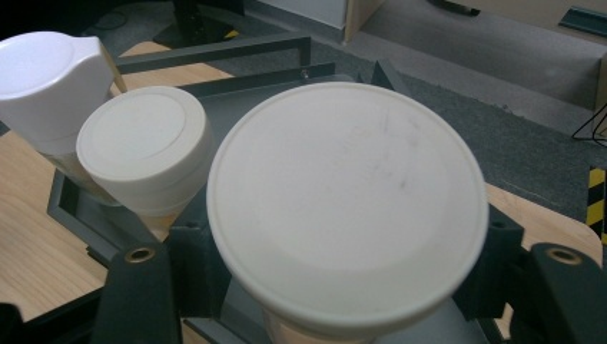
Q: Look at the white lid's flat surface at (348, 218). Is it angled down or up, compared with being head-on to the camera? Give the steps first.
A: Normal (right, down, forward): (-0.03, -0.54, -0.84)
Result: Up
